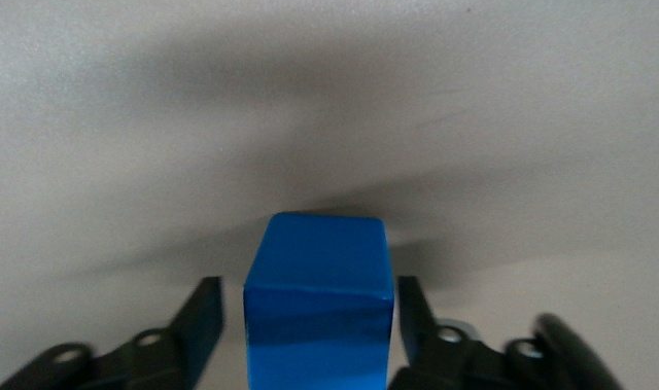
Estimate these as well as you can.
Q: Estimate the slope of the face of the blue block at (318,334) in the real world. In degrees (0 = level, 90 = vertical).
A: 4°
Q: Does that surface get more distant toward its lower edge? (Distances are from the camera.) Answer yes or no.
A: yes
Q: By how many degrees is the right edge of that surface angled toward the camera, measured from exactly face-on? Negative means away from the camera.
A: 8
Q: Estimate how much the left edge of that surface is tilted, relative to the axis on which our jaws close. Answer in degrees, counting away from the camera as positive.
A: 5
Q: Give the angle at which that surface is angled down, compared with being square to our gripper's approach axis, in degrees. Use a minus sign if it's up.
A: 8
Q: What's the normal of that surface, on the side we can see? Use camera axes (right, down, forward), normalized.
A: [-0.08, 0.37, -0.92]
